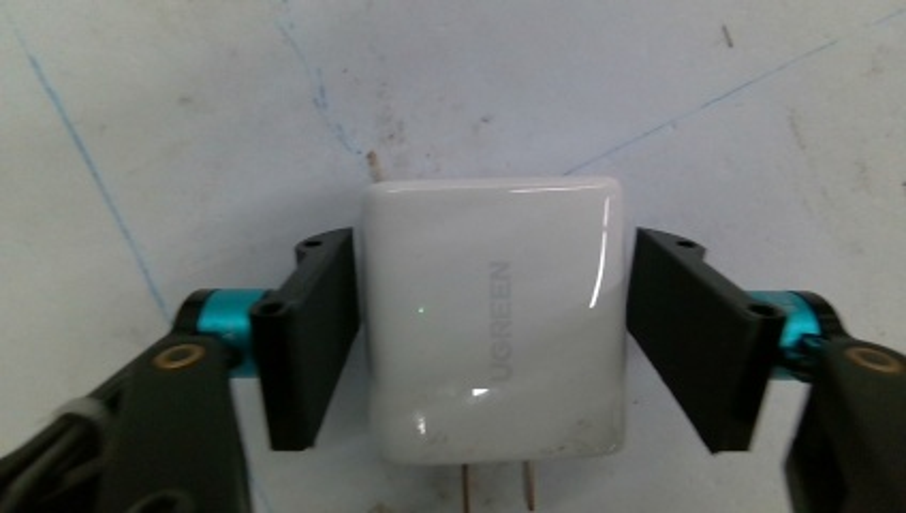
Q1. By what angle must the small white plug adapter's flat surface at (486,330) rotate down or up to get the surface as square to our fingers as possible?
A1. Turn it down by 17°.

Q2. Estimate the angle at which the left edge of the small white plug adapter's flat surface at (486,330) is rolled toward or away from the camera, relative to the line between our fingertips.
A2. Toward by 1°.

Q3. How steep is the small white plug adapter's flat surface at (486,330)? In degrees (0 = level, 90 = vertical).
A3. 2°.

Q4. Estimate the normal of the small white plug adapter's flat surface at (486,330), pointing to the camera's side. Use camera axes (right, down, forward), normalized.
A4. [0.01, 0.01, -1.00]

